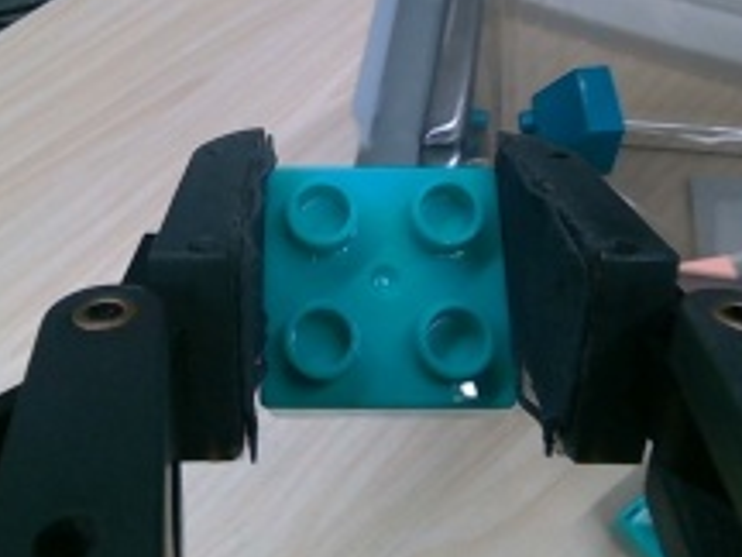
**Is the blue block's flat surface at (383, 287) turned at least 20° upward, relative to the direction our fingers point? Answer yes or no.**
yes

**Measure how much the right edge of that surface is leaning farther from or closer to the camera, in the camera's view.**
7° farther

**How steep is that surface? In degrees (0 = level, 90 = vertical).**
16°

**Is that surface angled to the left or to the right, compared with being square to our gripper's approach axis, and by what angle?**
3° right

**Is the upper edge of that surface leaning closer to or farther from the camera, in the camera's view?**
farther

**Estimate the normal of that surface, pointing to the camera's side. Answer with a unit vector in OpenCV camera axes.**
(0.10, -0.26, -0.96)

